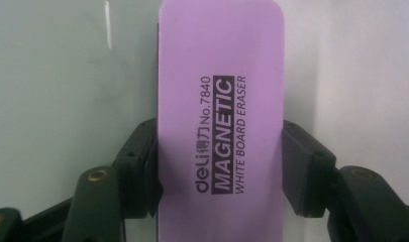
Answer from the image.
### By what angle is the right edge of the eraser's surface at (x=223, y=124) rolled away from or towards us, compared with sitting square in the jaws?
away by 4 degrees

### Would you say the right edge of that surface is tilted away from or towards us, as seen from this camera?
away

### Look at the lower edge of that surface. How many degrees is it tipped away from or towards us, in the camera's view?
away by 2 degrees

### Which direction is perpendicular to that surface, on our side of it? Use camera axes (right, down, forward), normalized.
x=0.11, y=0.02, z=-0.99

